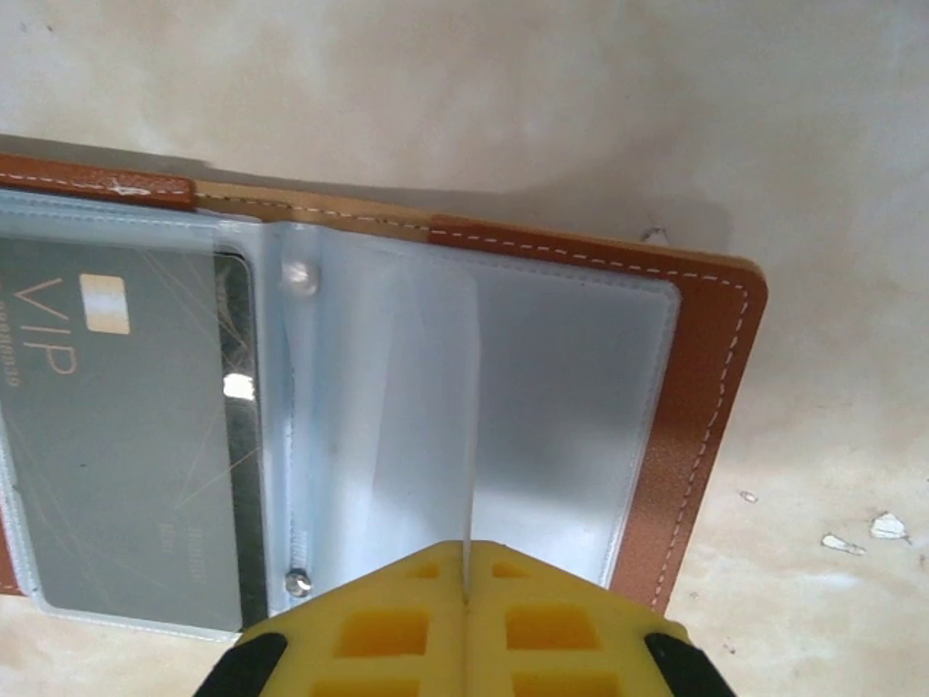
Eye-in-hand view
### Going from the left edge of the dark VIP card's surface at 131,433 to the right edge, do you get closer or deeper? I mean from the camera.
closer

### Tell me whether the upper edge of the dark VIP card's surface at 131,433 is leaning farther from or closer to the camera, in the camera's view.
closer to the camera

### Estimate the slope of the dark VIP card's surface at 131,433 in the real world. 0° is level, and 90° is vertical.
2 degrees

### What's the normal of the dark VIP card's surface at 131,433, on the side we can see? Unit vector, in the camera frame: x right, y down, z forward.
(-0.08, 0.33, -0.94)

